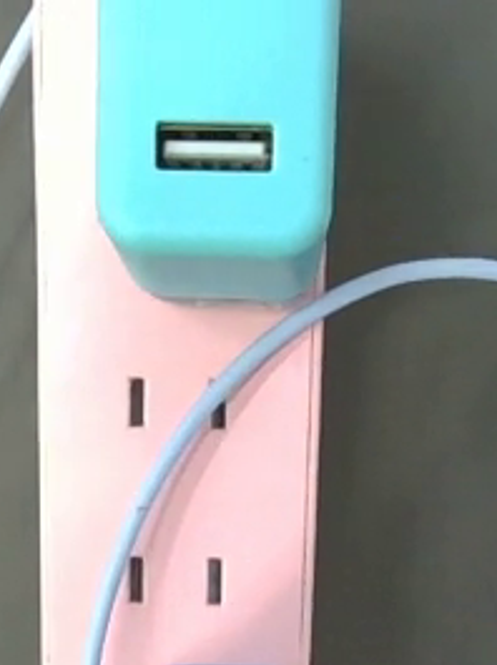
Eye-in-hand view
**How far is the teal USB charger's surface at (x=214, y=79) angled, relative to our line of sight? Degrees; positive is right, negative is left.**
-4

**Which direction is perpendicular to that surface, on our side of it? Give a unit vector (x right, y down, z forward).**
(-0.03, -0.02, -1.00)

